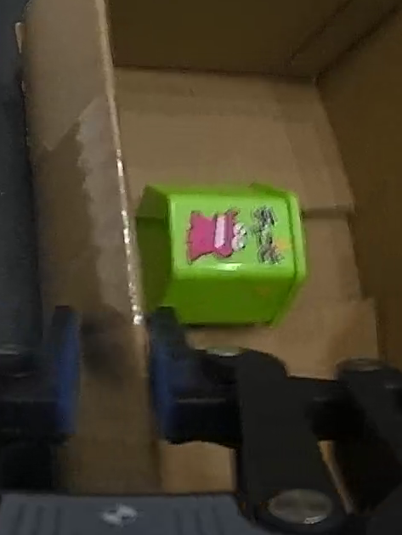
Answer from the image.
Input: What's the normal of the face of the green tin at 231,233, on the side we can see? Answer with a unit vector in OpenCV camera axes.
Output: [0.32, -0.14, -0.94]
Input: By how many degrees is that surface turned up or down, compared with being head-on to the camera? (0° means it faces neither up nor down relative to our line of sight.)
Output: up by 12°
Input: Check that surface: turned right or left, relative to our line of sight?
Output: right
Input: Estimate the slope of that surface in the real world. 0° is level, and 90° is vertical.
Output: 9°
